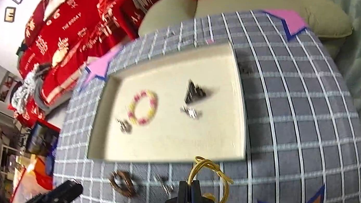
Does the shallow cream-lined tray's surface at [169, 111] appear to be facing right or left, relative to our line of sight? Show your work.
Normal (right, down, forward): [-0.37, -0.50, -0.79]
Result: Left
